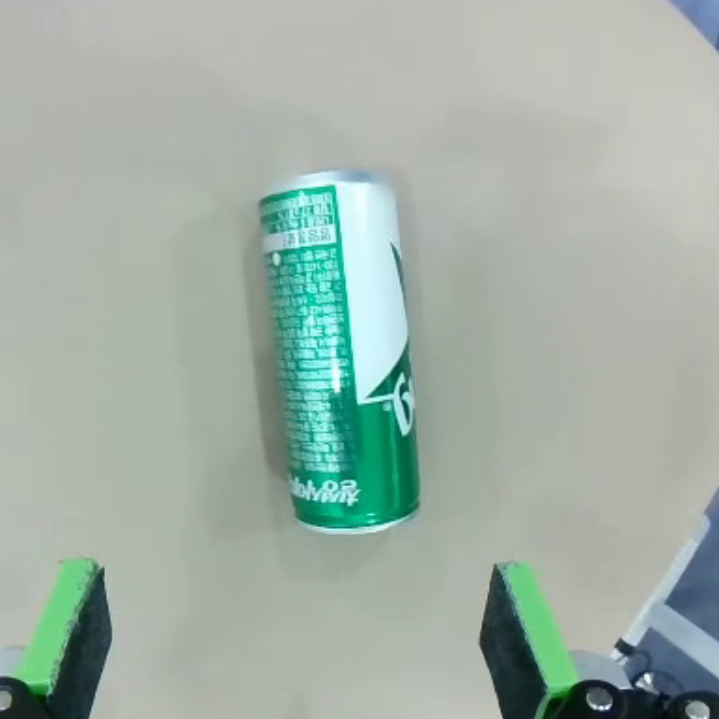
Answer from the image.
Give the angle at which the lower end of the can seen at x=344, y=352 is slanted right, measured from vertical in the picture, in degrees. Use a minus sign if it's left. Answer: 5
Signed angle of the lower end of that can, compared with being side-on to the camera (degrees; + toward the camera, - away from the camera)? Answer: -5
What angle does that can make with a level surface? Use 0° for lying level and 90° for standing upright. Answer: 1 deg
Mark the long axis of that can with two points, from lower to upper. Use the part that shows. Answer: x=357, y=532 and x=328, y=171
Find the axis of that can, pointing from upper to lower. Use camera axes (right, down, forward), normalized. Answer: [0.08, 0.99, 0.09]
